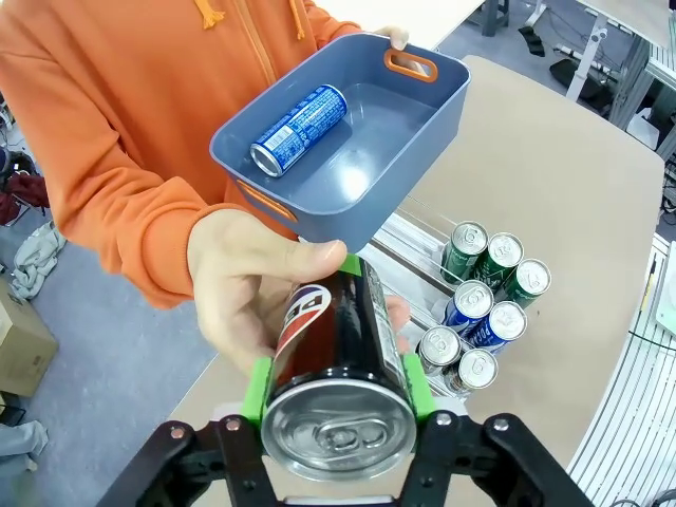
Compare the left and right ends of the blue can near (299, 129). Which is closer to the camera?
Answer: The left end.
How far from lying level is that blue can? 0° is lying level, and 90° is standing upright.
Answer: 2 degrees.
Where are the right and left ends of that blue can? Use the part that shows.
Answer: (340, 92) and (260, 167)
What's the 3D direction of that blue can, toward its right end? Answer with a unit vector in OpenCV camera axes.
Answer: [0.61, -0.73, 0.30]
